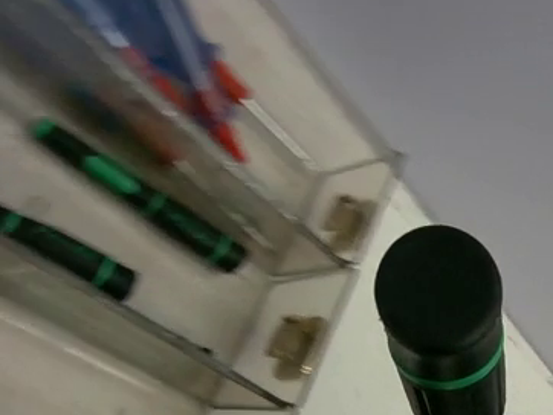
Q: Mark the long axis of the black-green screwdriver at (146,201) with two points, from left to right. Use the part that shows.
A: (35,121) and (238,267)
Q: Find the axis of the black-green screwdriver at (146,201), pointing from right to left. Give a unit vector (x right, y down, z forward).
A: (-0.72, -0.61, -0.33)
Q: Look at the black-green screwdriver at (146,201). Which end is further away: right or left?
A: Right.
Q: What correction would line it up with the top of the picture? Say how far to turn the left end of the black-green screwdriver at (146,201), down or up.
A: Turn it down by 36°.
